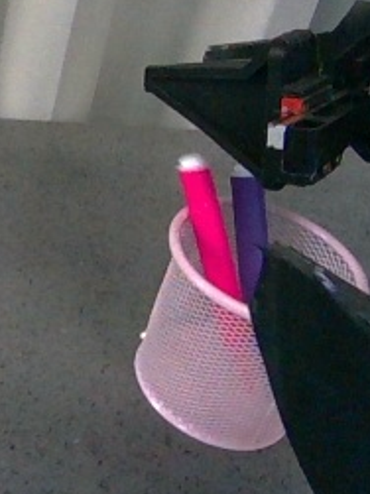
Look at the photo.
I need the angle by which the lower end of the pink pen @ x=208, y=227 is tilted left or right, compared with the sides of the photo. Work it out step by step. Ends: lower x=228, y=302; upper x=189, y=155
Result: right by 15°
